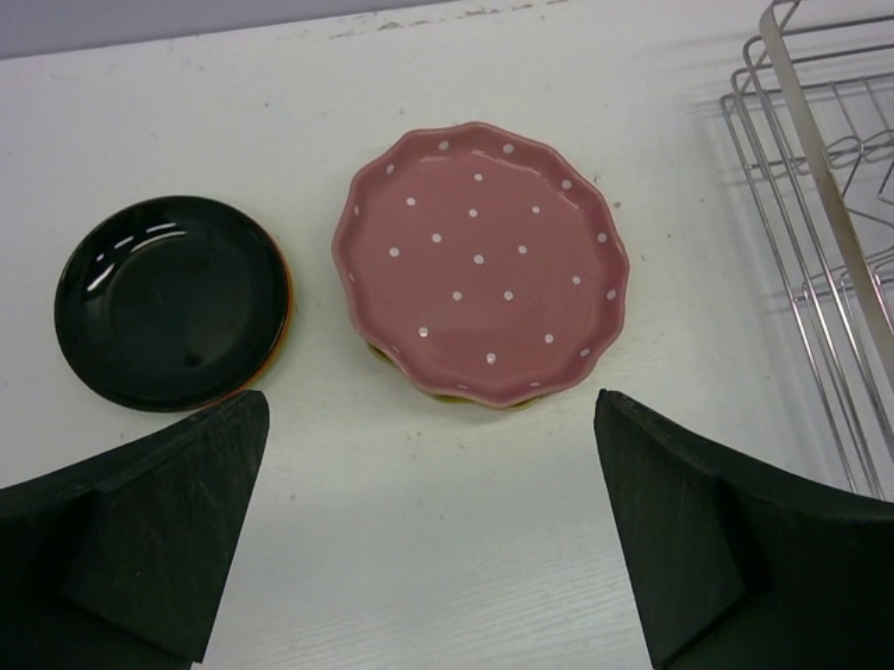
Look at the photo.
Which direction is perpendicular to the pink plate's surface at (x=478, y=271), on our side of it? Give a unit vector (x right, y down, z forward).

(0.21, -0.25, -0.95)

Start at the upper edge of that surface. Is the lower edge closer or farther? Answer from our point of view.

Closer

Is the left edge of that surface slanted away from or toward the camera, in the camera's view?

Toward

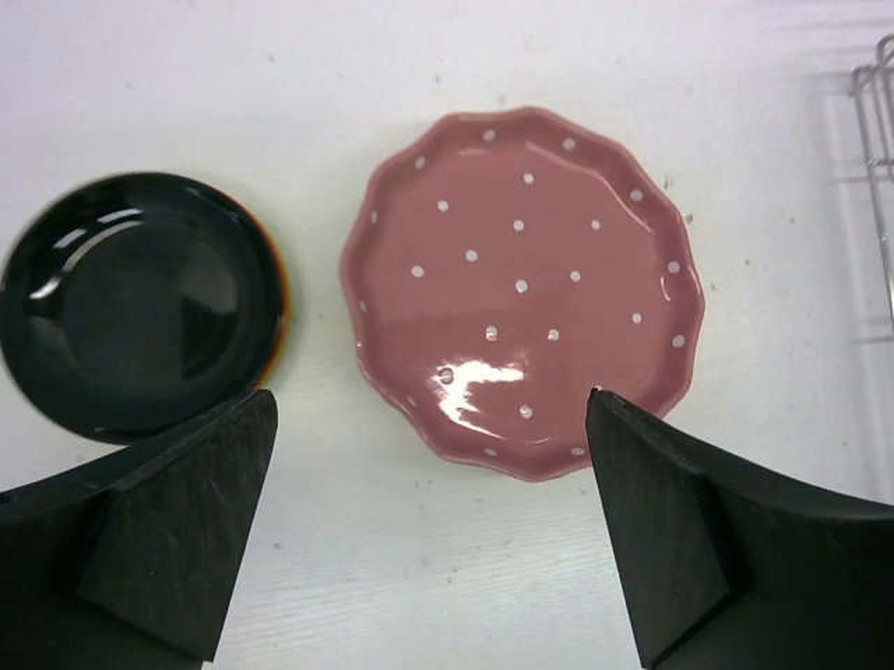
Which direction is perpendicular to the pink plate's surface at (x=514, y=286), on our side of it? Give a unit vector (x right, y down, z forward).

(0.20, -0.12, -0.97)

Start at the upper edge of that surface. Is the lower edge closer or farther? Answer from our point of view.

Closer

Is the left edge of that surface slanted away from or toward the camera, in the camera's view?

Toward

